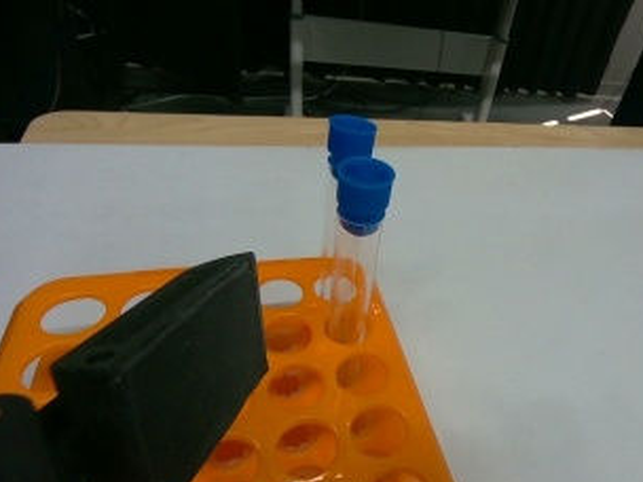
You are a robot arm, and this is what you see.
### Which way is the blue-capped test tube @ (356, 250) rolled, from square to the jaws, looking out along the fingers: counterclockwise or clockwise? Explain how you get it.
Ends: lower (346, 343); upper (367, 157)
Axis, upper to lower (right, down, forward): (-0.03, 0.71, 0.70)
Fingers: (0.25, -0.27, 0.93)
Result: Clockwise

